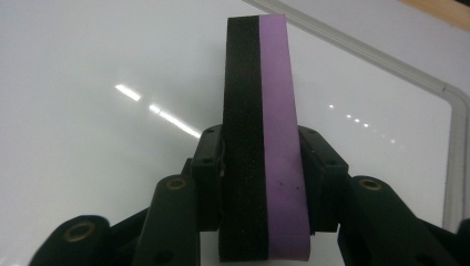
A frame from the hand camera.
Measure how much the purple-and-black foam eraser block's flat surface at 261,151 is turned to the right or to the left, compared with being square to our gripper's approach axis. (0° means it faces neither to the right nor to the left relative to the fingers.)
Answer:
4 degrees left
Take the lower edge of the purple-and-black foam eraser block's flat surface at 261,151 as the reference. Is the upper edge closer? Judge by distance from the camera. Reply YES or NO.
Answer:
NO
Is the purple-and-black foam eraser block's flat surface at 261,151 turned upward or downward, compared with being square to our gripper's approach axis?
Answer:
up
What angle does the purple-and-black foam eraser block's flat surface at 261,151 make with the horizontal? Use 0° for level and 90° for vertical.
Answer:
11 degrees
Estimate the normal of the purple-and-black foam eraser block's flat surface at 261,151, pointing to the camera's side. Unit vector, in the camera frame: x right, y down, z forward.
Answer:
(-0.04, -0.43, -0.90)
